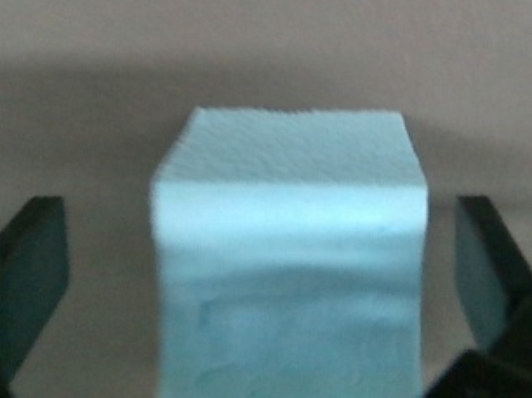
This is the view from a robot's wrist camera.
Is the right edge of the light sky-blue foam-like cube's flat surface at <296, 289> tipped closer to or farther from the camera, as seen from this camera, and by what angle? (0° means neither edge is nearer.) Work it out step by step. Normal (right, down, forward): [0.00, 0.40, -0.91]
Result: 3 degrees farther from the camera.
